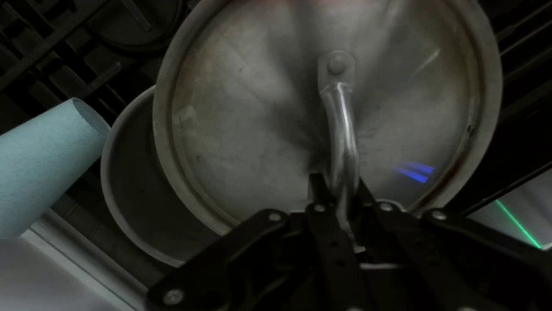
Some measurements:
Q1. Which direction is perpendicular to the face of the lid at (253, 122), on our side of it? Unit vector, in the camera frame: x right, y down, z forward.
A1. [-0.01, 0.40, -0.92]

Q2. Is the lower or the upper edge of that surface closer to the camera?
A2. the upper edge

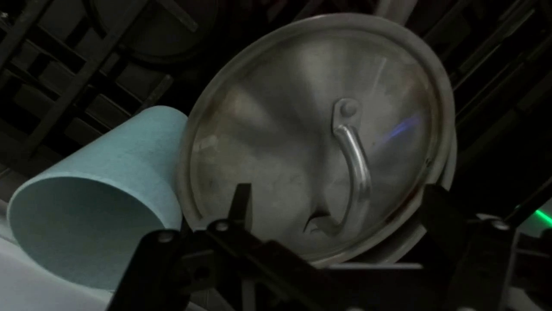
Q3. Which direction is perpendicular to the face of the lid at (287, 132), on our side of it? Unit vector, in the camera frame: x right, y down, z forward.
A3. [0.15, 0.43, -0.89]

